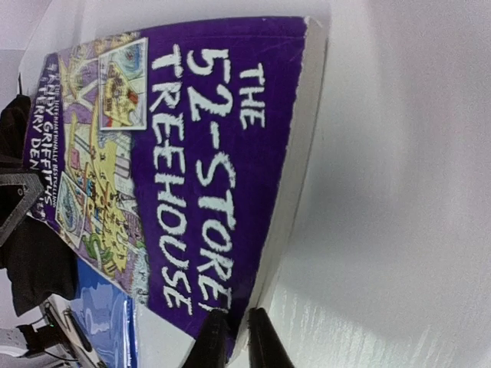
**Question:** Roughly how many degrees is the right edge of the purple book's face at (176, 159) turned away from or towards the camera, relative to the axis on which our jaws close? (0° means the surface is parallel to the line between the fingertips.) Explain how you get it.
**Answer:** Normal (right, down, forward): (-0.47, 0.13, -0.87)
Line between the fingertips: (1.00, -0.01, 0.02)
Result: 29° towards the camera

